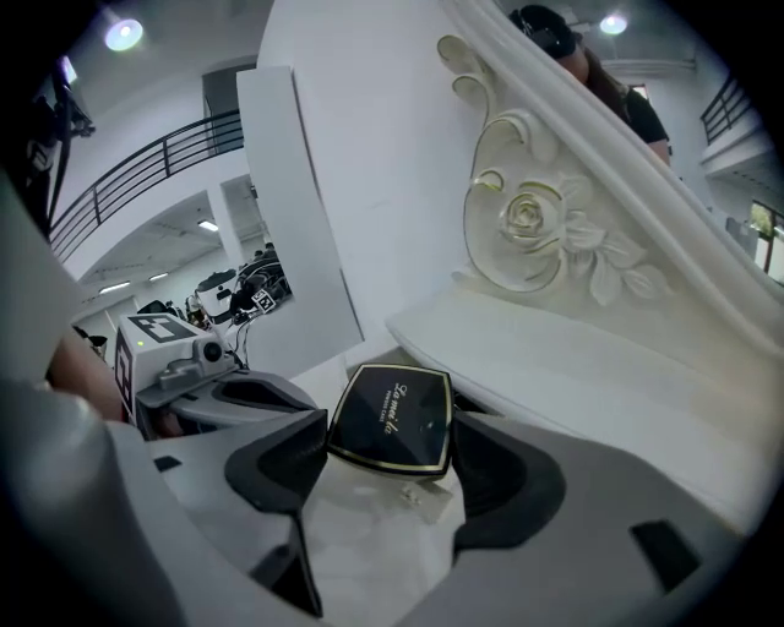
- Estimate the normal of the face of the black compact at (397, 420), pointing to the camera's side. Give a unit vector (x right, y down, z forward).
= [-0.06, -0.81, -0.59]
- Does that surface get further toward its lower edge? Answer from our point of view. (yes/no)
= No
